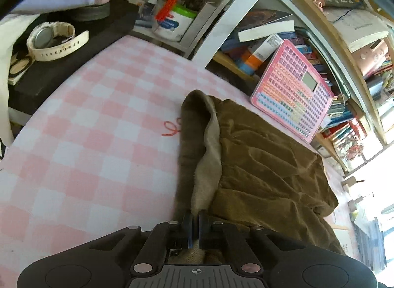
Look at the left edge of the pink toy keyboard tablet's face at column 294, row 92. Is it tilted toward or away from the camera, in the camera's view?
Toward the camera
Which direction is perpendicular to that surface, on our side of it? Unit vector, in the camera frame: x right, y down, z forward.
x=0.27, y=0.42, z=-0.87
